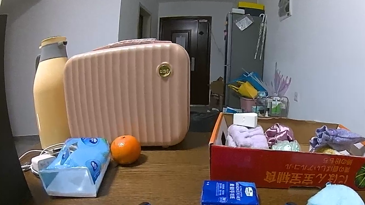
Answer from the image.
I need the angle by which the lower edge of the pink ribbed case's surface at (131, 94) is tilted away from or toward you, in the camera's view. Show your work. Normal (right, down, forward): x=-0.05, y=0.17, z=-0.98
Result: Away from me by 8 degrees.
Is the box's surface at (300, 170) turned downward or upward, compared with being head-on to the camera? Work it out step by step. Normal (right, down, forward): x=-0.25, y=0.21, z=-0.95
Result: Downward.
